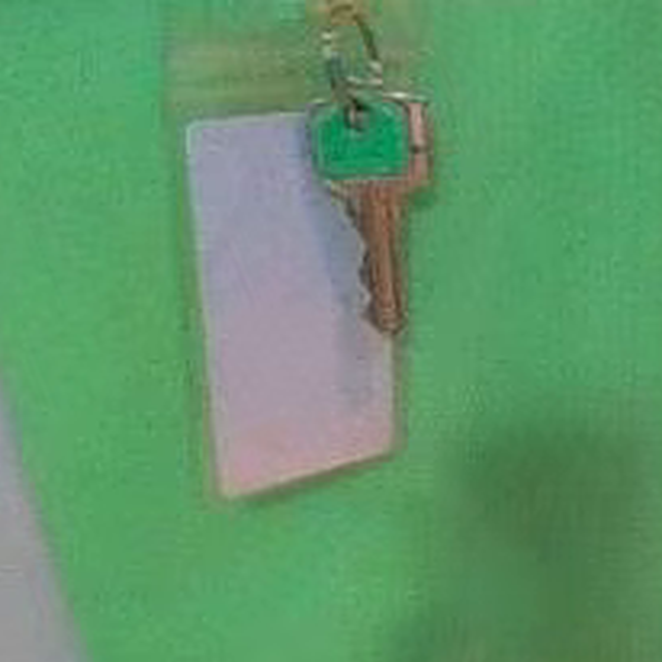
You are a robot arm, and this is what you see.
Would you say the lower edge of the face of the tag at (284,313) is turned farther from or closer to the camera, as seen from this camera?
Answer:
farther from the camera
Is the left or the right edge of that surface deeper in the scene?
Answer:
the right edge
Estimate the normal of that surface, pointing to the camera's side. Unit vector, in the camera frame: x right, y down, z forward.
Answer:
[0.46, 0.19, -0.87]
